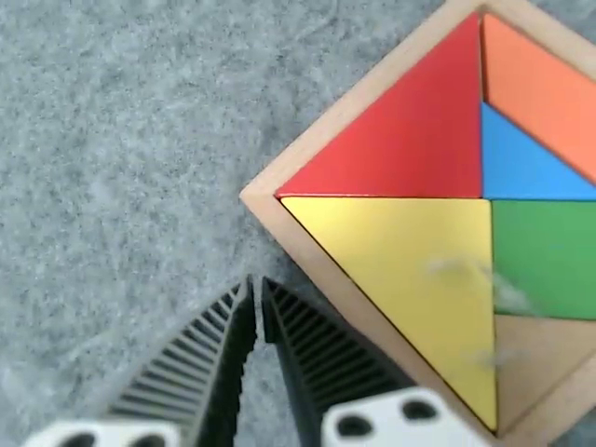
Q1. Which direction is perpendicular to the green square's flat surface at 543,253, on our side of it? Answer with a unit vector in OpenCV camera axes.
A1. x=-0.21, y=-0.19, z=-0.96

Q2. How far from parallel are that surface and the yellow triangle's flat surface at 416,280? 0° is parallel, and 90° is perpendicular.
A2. 1°.

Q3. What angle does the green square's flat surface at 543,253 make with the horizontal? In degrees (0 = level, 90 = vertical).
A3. 1°.

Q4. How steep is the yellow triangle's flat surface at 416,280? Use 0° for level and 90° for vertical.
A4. 0°.

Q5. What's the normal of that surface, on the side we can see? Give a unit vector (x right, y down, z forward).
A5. x=-0.23, y=-0.17, z=-0.96

